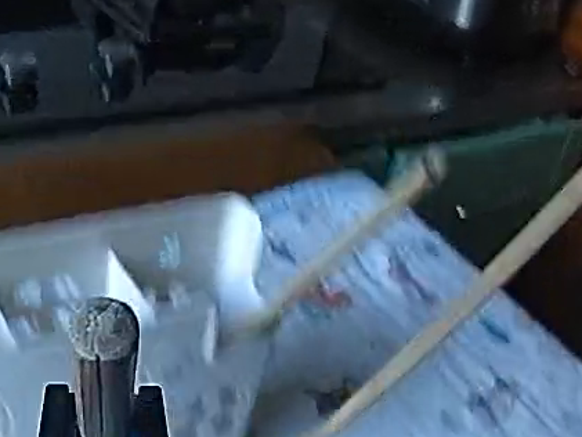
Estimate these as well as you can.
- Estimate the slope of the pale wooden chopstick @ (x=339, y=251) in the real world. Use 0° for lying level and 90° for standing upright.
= 62 degrees
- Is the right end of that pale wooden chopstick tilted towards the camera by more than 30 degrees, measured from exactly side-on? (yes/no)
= Yes
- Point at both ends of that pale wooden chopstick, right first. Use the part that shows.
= (x=443, y=156) and (x=232, y=344)
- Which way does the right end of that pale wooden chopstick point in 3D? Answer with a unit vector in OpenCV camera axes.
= [0.52, -0.52, -0.67]
